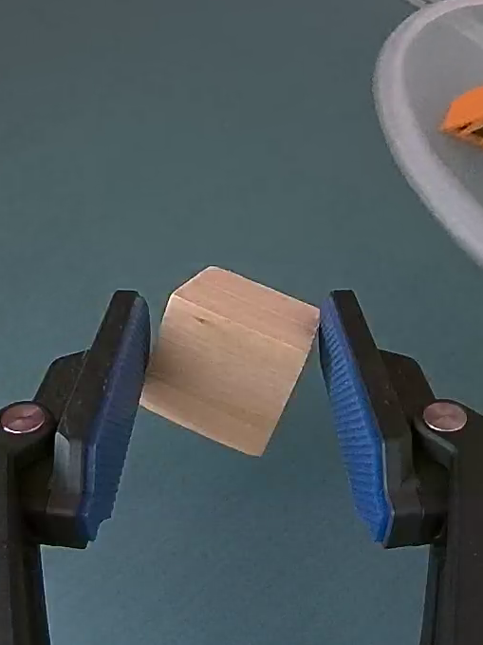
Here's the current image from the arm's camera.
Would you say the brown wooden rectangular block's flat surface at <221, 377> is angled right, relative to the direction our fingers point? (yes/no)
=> No.
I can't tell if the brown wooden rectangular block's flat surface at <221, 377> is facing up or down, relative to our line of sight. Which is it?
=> Down.
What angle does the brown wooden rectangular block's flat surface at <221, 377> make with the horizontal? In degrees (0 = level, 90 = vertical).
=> 58°.
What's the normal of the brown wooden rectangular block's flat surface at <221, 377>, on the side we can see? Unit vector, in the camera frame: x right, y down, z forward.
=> [-0.22, 0.45, -0.87]
